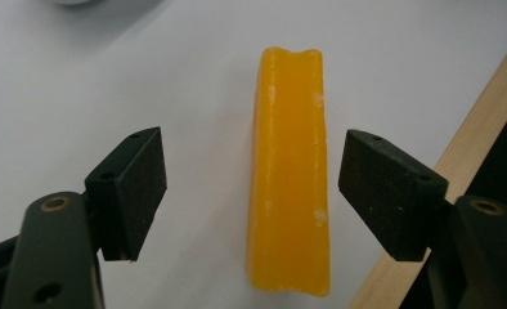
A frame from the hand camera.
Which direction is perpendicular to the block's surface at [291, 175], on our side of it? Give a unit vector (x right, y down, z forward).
x=0.06, y=-0.31, z=-0.95

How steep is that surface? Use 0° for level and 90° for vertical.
2°.

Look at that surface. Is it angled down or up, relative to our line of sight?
Up.

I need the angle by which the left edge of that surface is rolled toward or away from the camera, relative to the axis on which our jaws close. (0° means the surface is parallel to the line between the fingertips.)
0°.

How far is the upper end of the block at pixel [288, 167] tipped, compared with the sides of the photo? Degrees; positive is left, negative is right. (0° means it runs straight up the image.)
-1

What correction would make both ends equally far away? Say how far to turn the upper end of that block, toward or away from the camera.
Turn it 19° toward the camera.

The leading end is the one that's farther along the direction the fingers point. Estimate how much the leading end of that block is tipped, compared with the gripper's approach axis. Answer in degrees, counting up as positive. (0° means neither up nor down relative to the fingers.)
55

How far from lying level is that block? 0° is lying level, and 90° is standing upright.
1°.

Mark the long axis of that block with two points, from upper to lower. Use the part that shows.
[290, 46] and [286, 293]

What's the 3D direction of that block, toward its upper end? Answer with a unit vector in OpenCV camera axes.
x=0.05, y=-0.95, z=0.31

